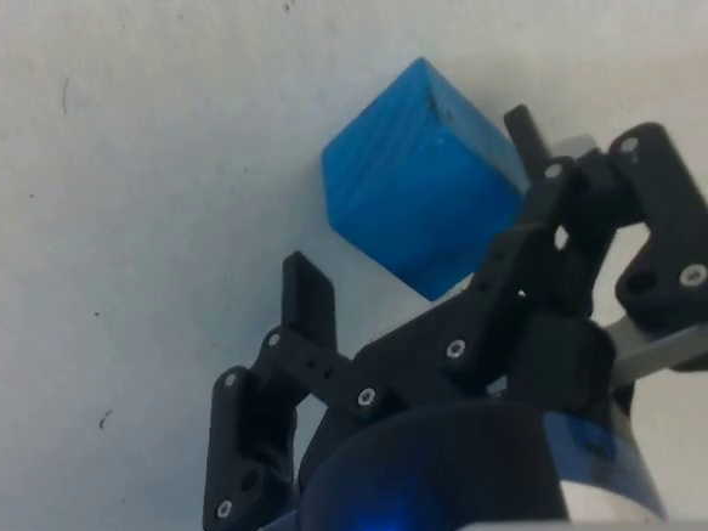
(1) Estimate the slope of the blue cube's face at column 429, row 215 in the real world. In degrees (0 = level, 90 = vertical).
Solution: 2 degrees
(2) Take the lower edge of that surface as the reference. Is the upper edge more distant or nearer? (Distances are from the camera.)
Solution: nearer
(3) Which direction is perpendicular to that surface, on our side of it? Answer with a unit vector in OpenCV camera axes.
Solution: x=0.04, y=0.63, z=-0.78
